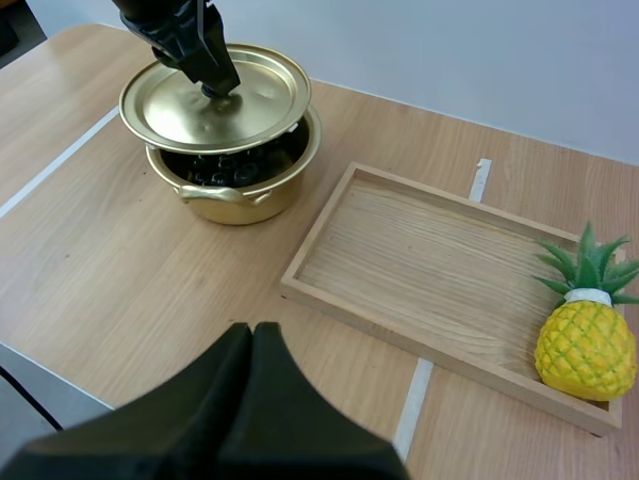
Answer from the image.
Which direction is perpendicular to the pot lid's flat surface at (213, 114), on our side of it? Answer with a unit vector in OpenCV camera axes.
[0.06, -0.58, -0.81]
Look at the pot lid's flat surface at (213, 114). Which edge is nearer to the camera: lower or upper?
lower
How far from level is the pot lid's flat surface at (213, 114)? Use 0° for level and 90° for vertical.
3 degrees
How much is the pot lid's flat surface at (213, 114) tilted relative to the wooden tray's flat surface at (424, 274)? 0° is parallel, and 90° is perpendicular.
3 degrees
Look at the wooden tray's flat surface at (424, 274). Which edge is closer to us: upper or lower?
lower
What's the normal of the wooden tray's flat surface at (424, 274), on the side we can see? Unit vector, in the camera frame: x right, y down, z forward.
[0.01, -0.57, -0.82]
